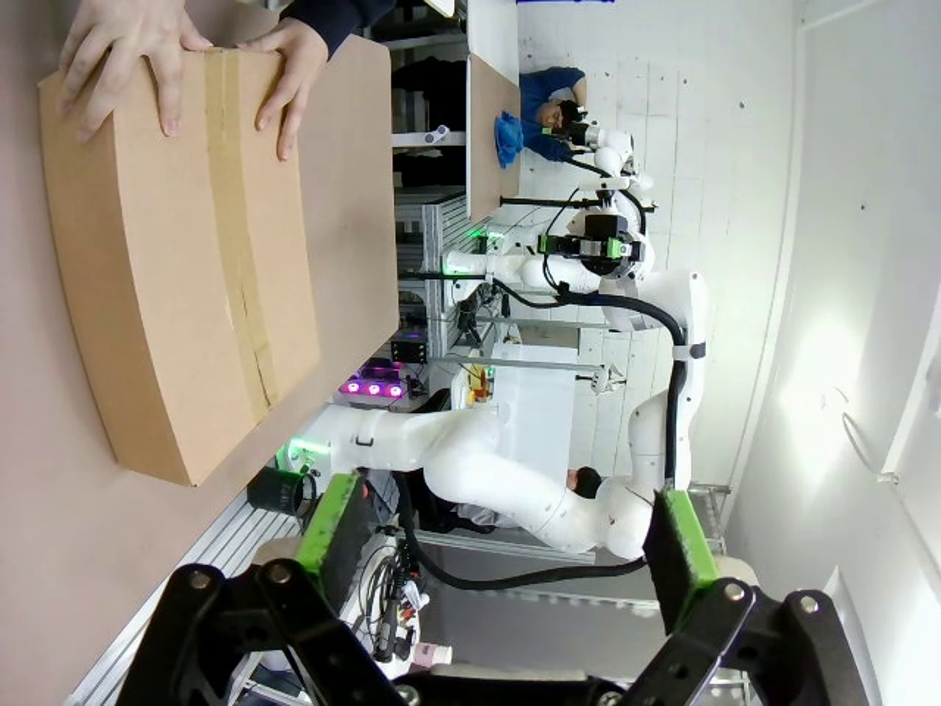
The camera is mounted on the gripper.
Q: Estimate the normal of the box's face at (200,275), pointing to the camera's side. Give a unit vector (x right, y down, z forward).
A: x=0.97, y=0.08, z=-0.22
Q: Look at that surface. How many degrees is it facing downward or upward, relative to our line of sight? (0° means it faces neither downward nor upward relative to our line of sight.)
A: 1° down
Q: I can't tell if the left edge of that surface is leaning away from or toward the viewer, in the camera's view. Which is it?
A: Toward
